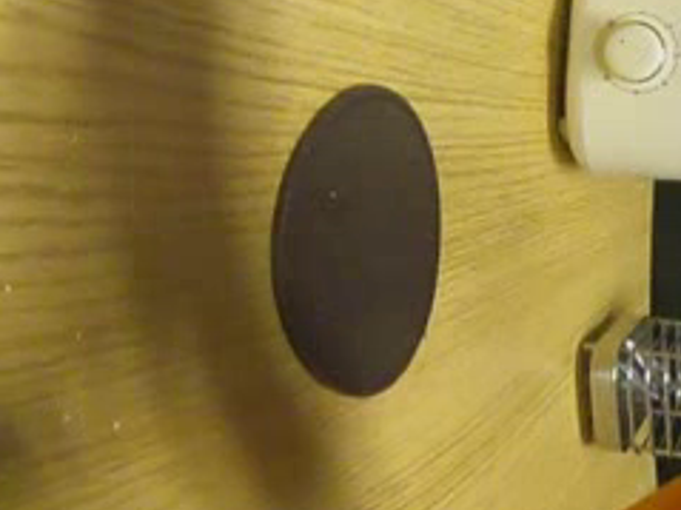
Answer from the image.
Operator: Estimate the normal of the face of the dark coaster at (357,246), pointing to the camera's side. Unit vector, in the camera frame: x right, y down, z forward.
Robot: x=0.81, y=0.13, z=-0.57
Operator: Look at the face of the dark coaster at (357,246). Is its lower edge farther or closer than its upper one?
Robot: farther
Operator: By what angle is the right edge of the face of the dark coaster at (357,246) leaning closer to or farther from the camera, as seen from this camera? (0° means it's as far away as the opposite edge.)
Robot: farther by 56°
